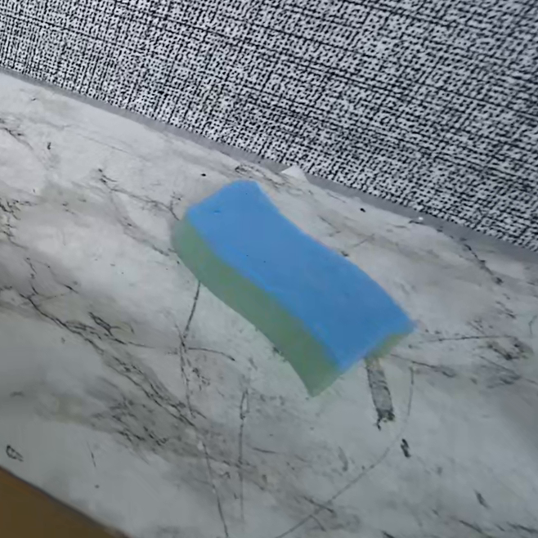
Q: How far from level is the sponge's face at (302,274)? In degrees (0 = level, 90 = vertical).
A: 4 degrees
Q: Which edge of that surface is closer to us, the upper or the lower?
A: the lower edge
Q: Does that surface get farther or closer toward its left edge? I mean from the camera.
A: closer
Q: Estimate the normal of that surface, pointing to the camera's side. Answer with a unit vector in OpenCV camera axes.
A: [0.40, -0.58, -0.71]
